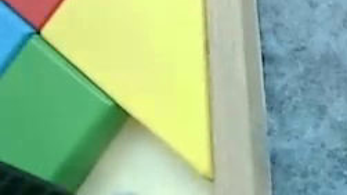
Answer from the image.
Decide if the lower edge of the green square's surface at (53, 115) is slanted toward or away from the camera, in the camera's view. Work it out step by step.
Normal (right, down, forward): [-0.58, -0.23, -0.79]
Result: Toward

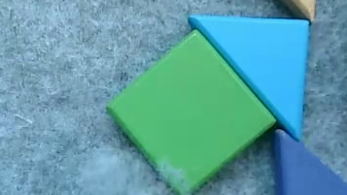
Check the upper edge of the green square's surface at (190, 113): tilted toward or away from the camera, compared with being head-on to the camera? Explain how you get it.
Normal (right, down, forward): [-0.04, -0.17, -0.98]
Result: Away

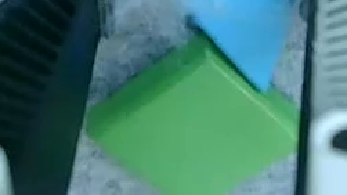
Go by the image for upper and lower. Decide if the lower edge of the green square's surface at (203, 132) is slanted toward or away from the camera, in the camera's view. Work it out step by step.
Normal (right, down, forward): [-0.03, 0.75, -0.66]
Result: Away

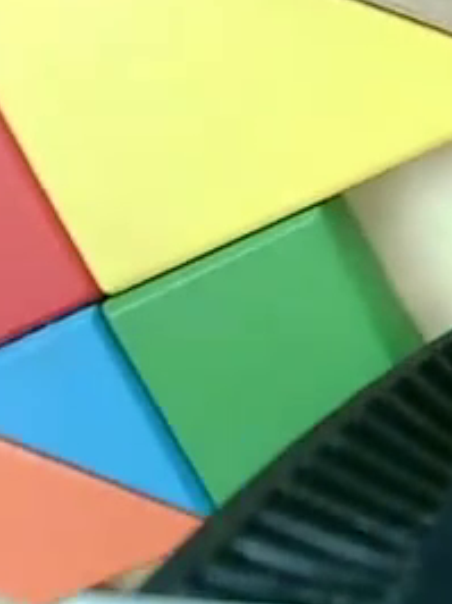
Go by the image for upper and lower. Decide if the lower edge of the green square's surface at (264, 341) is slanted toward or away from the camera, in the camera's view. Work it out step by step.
Normal (right, down, forward): [-0.44, 0.36, -0.82]
Result: Away

